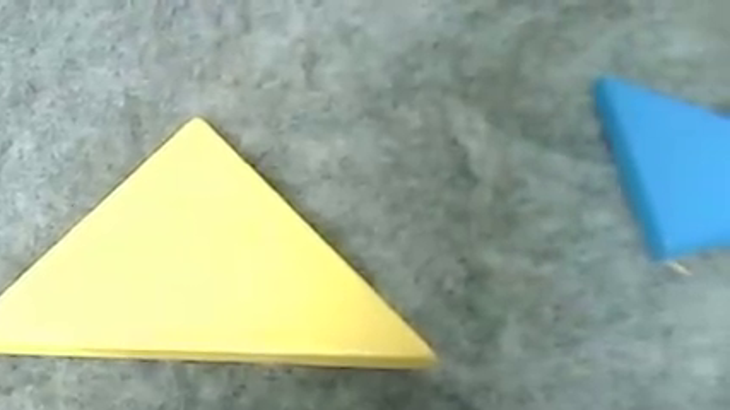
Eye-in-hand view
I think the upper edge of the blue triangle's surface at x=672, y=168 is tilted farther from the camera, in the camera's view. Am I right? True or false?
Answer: True
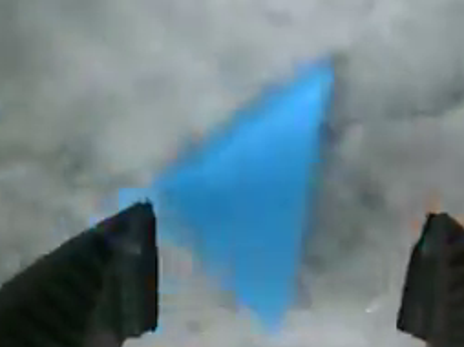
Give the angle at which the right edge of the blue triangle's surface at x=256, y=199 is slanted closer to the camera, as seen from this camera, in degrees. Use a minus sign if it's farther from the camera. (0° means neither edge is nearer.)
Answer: 2
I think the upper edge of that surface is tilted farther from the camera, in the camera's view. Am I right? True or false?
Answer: False
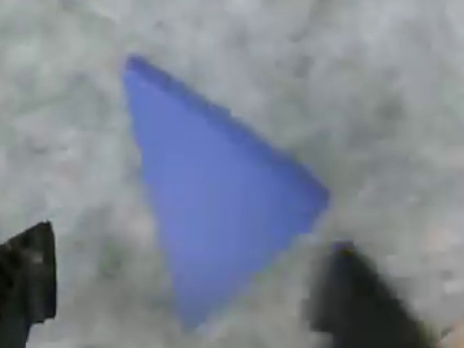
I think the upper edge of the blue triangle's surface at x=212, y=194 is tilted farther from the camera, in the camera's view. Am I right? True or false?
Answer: False
